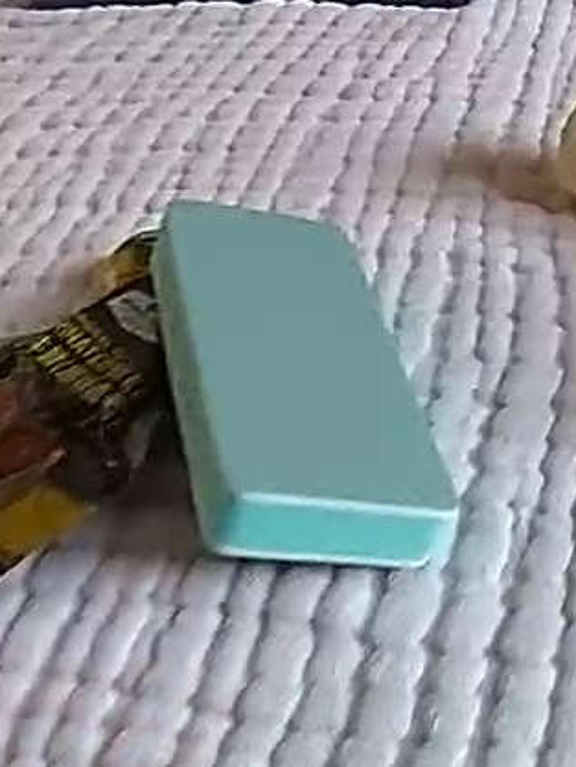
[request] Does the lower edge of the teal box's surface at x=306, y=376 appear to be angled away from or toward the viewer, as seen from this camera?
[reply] Toward the viewer.
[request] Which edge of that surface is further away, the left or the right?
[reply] The right edge.
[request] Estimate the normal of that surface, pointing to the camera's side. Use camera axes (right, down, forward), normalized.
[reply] x=0.27, y=-0.76, z=-0.59
